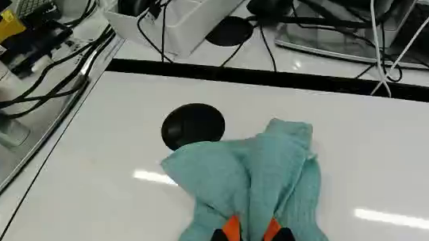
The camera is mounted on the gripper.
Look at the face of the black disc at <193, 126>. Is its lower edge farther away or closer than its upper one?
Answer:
closer
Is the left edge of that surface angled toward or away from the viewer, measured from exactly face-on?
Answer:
away
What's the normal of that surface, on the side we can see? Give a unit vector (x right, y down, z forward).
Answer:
[-0.18, -0.66, -0.73]
